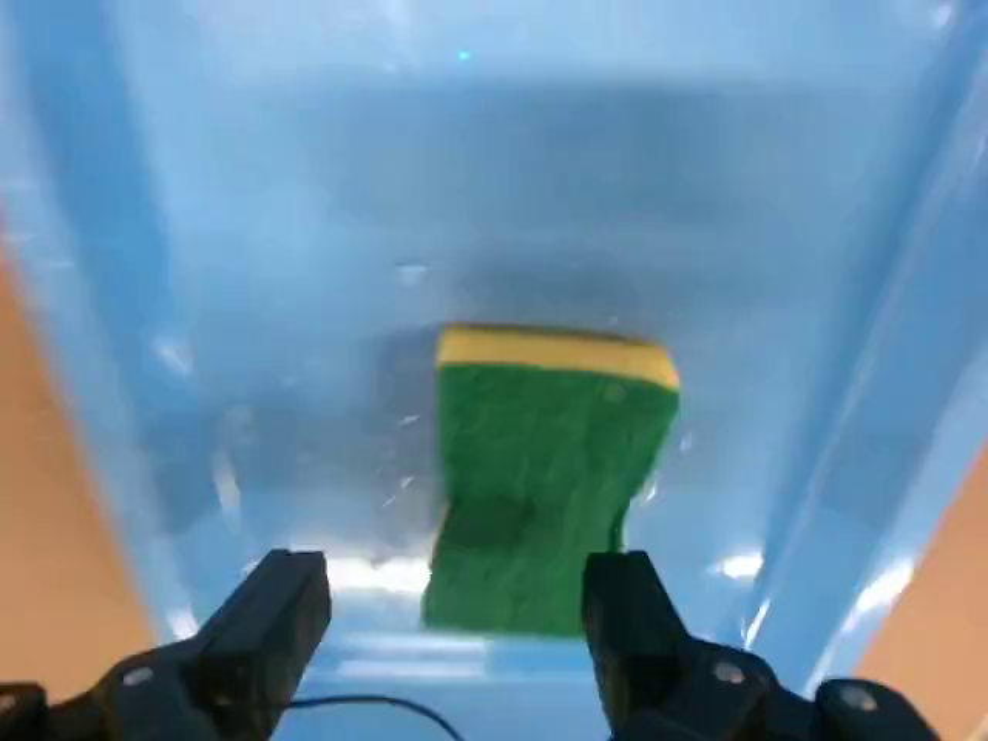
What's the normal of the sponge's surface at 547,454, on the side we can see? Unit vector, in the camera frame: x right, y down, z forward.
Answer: (0.00, 0.44, -0.90)
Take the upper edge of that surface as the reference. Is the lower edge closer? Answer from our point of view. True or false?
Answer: False
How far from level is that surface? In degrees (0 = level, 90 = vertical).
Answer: 4 degrees
